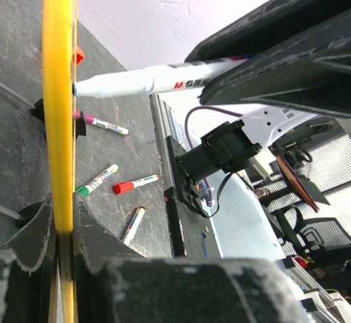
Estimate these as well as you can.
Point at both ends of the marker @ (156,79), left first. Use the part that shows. (72,93) and (256,63)
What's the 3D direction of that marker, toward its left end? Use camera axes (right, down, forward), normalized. x=-0.84, y=0.20, z=-0.51
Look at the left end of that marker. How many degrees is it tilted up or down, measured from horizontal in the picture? 9 deg down
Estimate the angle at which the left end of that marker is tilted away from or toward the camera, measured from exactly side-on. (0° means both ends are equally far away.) 32 deg toward
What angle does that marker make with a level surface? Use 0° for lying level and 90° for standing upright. 40 deg
